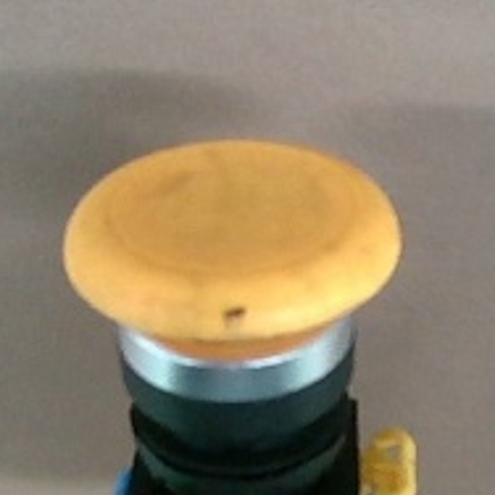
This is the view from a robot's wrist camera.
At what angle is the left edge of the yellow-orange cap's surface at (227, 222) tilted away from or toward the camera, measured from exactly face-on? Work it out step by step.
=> Normal (right, down, forward): [-0.05, -0.83, -0.55]
Result: Away by 6 degrees.
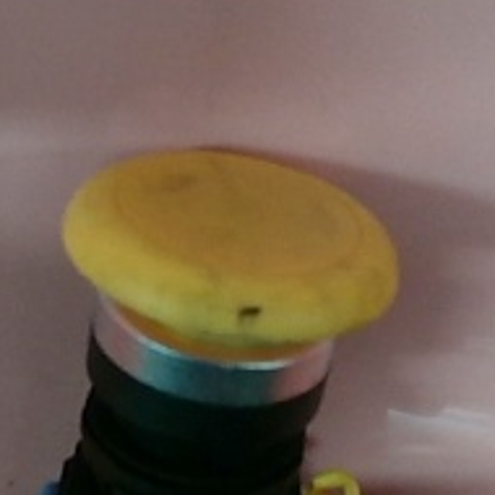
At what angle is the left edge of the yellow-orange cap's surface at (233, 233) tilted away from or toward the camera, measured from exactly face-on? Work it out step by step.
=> Normal (right, down, forward): [0.11, -0.70, -0.70]
Result: Toward by 8 degrees.
